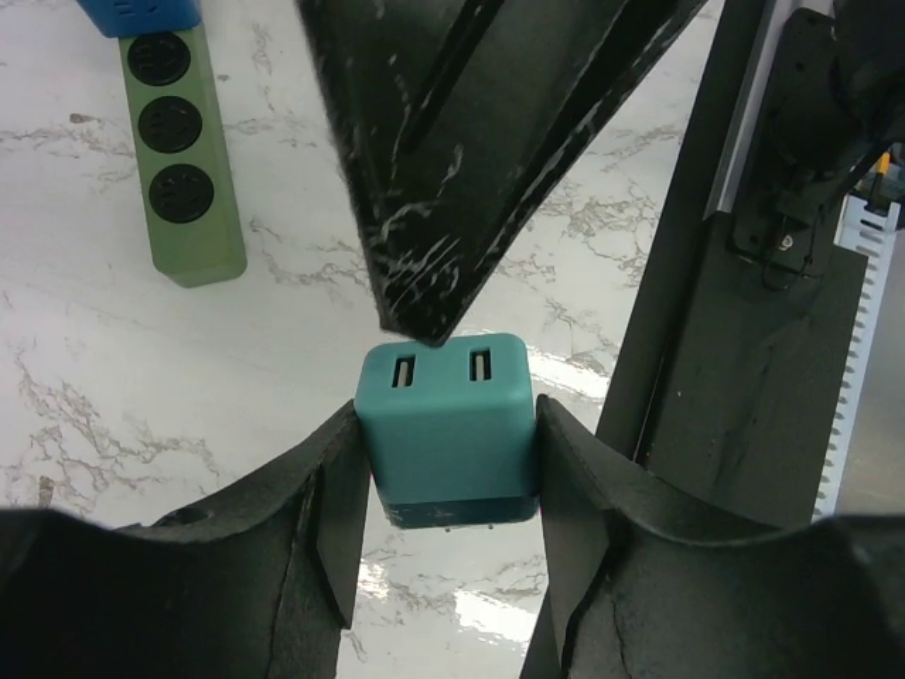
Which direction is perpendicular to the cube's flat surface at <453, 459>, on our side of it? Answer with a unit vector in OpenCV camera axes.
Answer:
(-0.04, 0.45, -0.89)
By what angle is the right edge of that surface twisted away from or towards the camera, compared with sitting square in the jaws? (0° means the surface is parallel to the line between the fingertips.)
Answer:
Towards by 2 degrees
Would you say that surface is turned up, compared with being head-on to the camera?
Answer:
No
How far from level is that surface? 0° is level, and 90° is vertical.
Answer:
36 degrees
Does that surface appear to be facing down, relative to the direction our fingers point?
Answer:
No
